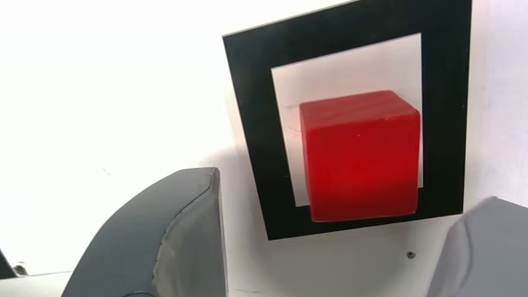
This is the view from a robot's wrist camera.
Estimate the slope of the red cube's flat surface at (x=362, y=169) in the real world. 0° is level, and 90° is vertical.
1 deg
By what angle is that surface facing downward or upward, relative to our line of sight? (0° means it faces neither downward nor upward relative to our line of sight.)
24 deg down
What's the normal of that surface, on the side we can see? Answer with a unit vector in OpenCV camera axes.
x=-0.03, y=0.35, z=-0.93
